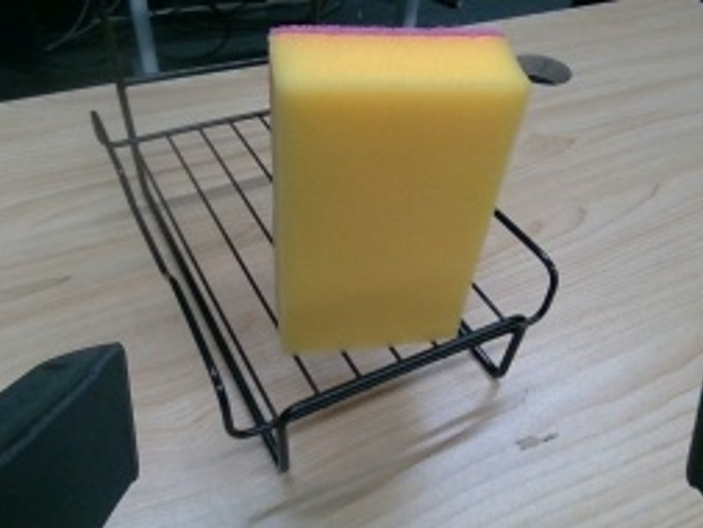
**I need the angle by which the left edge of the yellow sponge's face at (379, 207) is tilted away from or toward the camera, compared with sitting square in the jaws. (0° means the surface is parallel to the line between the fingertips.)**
10° toward the camera

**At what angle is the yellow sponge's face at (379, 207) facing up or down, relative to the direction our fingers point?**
32° down

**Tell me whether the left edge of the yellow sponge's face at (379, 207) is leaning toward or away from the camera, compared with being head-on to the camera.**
toward the camera

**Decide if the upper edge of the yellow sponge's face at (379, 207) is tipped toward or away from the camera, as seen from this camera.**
toward the camera

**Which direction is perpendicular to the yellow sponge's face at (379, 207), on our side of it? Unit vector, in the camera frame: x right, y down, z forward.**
x=0.17, y=0.67, z=-0.72

